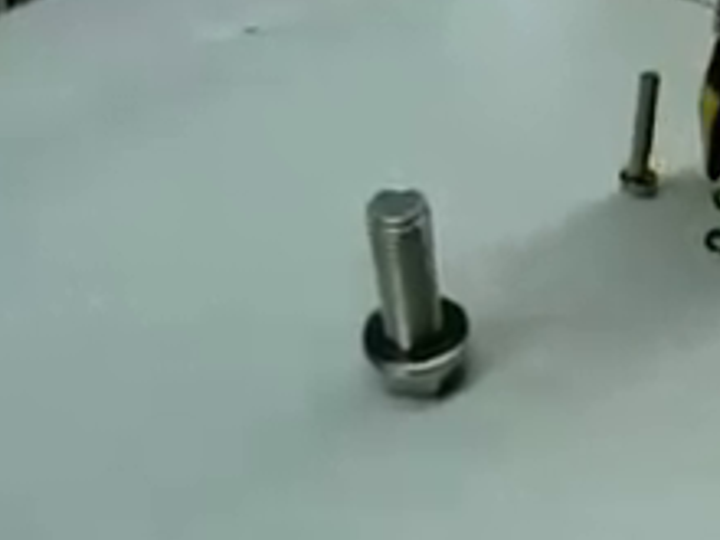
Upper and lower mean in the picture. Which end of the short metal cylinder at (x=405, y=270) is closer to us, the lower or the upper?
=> upper
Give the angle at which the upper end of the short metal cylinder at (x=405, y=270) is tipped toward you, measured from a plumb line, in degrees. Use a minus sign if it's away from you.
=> -3
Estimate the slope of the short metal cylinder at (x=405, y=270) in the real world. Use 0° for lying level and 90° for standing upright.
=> 87°
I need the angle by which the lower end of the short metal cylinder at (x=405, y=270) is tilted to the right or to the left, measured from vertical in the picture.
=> right by 8°
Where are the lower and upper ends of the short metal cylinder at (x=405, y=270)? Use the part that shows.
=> (x=417, y=350) and (x=395, y=189)
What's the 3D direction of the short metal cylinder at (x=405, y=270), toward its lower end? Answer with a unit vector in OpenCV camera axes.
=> [0.16, 0.81, 0.57]
